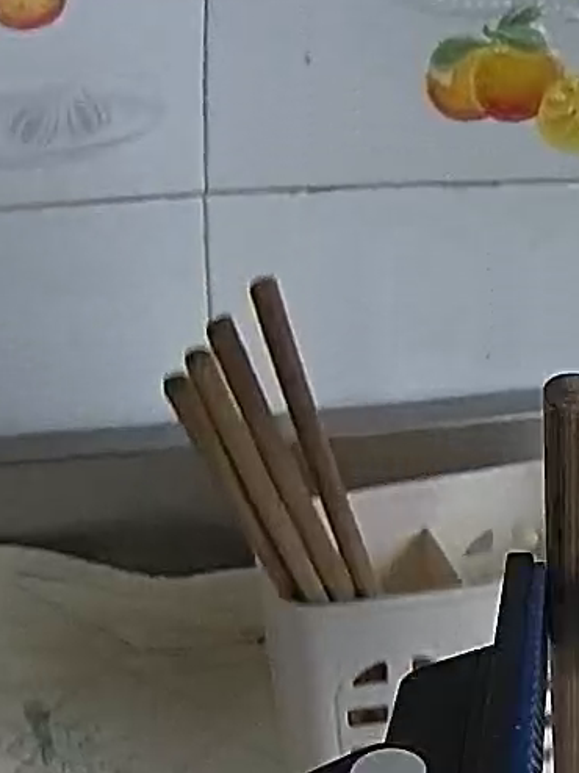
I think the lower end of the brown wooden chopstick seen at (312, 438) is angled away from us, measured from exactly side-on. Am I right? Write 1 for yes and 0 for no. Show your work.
Ends: lower (371, 597); upper (260, 277)
Axis, upper to lower (right, down, forward): [0.29, 0.85, 0.44]
Result: 1
